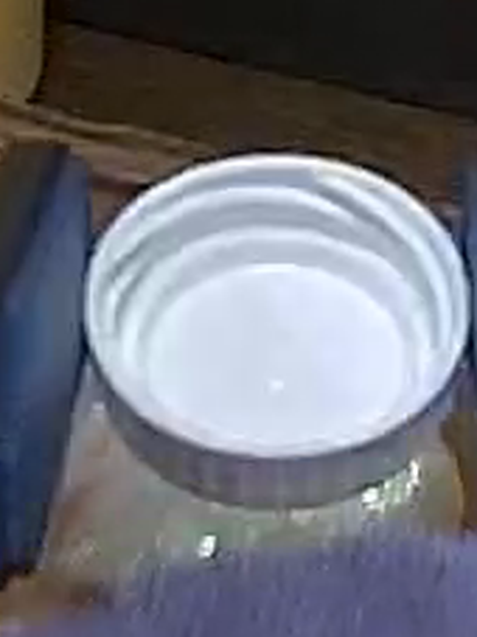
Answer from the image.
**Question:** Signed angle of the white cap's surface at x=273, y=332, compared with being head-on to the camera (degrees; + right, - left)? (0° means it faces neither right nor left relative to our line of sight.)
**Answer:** 5

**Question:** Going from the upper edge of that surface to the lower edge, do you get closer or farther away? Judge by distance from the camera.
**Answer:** Closer

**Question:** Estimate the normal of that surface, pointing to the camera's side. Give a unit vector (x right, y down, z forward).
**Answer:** (0.07, -0.41, -0.91)

